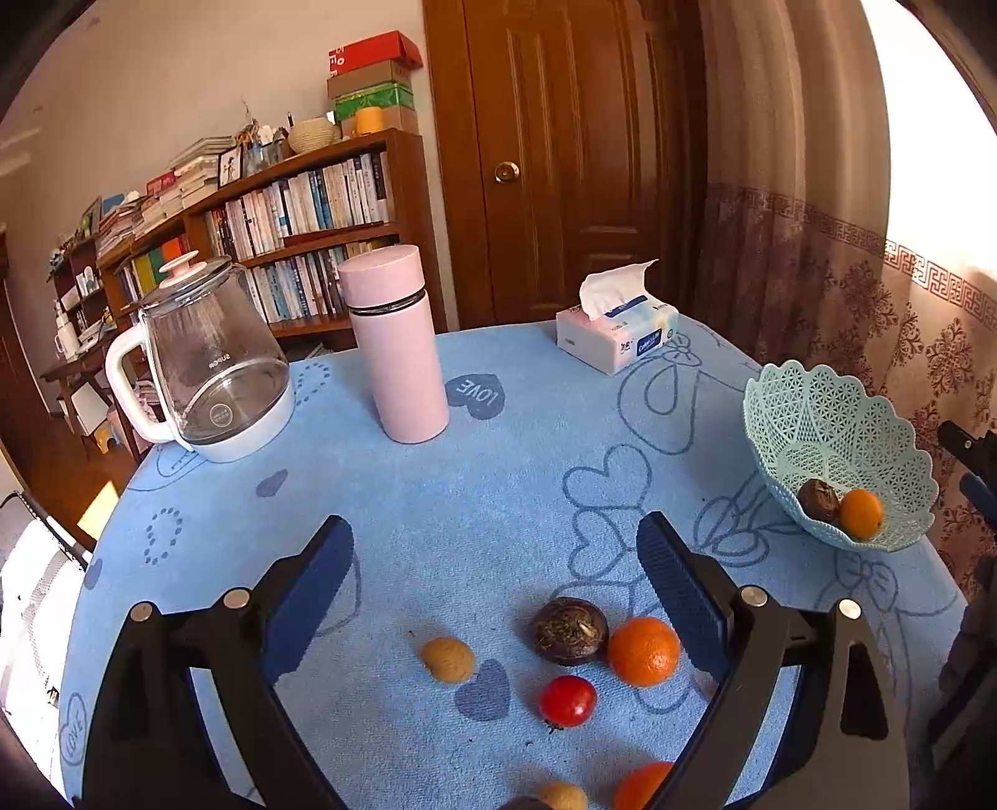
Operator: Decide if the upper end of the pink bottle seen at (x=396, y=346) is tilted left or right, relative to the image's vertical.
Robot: left
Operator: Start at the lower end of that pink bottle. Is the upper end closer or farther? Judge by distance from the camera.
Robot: closer
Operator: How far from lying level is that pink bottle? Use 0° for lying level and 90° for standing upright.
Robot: 89 degrees
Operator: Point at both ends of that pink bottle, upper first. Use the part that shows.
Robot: (x=374, y=249) and (x=422, y=443)
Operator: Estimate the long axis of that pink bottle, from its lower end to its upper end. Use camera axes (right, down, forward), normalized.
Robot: x=-0.08, y=-0.79, z=-0.61
